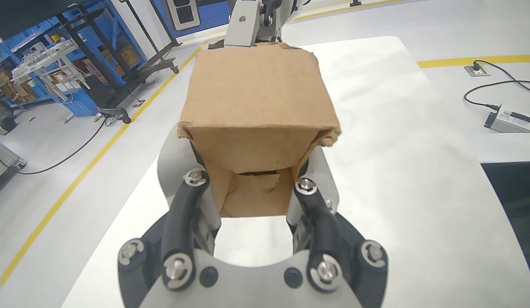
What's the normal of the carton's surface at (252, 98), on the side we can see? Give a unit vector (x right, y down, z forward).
(0.05, -0.52, -0.85)

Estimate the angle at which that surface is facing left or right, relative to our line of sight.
0°

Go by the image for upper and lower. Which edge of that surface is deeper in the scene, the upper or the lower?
upper

